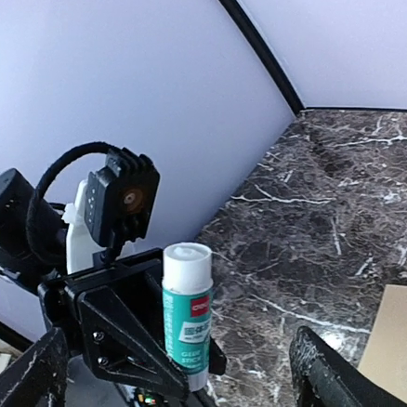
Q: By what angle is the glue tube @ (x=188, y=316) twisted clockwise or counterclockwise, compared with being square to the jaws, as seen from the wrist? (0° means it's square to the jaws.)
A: counterclockwise by 3°
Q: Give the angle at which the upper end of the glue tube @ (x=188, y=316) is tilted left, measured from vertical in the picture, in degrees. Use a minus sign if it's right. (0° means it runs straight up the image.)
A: 4
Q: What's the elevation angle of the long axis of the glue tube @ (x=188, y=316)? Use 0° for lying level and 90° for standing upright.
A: 52°
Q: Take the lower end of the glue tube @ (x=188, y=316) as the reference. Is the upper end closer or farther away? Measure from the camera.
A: closer
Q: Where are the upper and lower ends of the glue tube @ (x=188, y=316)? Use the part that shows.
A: (x=183, y=242) and (x=193, y=390)
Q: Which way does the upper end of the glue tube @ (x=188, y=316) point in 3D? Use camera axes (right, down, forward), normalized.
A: (-0.05, -0.96, -0.28)
